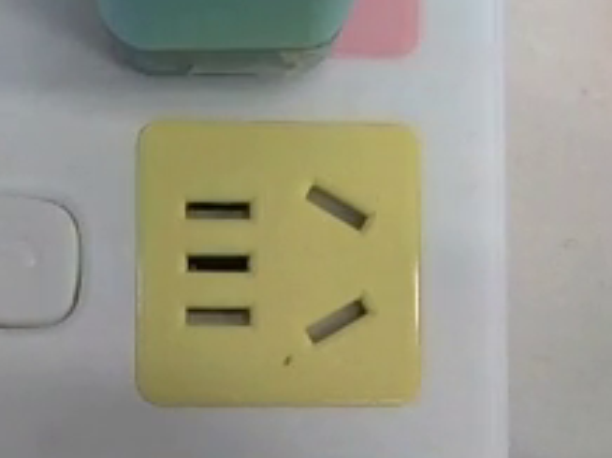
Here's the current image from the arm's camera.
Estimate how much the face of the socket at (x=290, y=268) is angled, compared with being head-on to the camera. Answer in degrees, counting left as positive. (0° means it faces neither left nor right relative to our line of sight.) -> -4
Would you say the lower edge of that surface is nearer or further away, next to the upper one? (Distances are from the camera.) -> nearer
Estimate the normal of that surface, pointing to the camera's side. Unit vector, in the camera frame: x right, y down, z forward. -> (0.08, -0.17, -0.98)
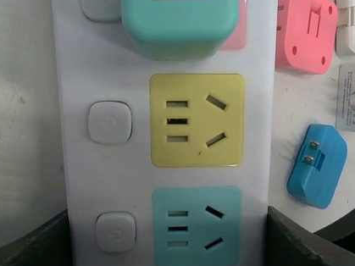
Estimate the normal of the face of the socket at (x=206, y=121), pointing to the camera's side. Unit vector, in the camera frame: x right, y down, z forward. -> (0.01, 0.07, -1.00)
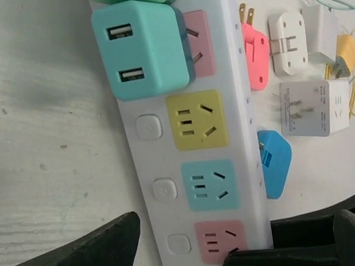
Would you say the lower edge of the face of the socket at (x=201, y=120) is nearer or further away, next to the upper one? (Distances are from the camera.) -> further away
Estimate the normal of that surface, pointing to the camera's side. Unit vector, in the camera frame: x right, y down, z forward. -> (-0.33, 0.31, -0.89)
